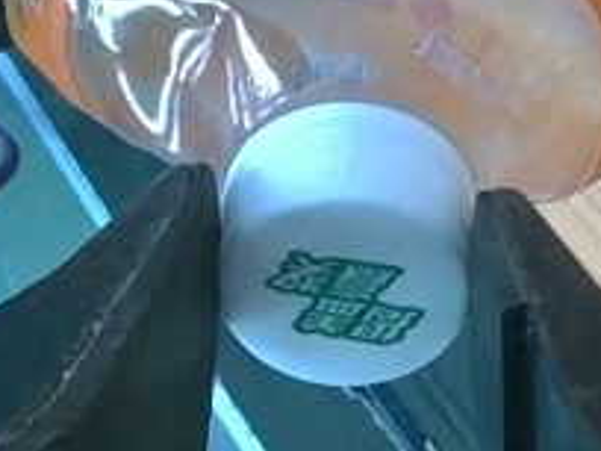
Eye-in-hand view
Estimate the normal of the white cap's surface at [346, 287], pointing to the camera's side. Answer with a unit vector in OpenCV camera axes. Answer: [-0.01, 0.58, -0.81]
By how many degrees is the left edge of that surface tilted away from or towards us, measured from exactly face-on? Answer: 2° towards us.
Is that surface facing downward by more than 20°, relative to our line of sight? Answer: Yep.
